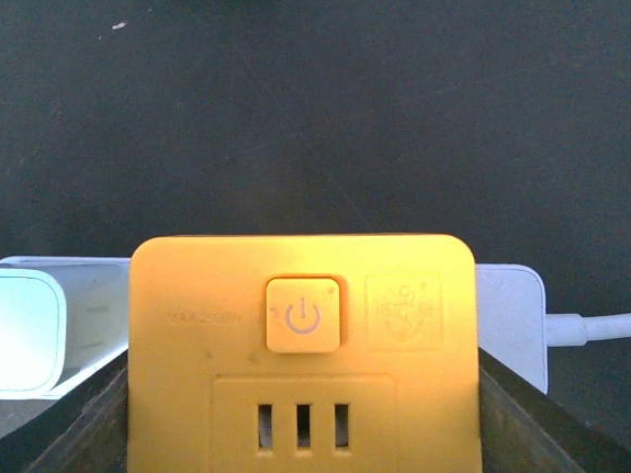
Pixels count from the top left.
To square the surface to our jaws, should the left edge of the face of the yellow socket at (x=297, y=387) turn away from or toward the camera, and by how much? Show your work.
Normal (right, down, forward): x=0.05, y=-0.03, z=-1.00
Line between the fingertips: x=1.00, y=-0.01, z=0.03
Result: turn it away from the camera by 1 degree

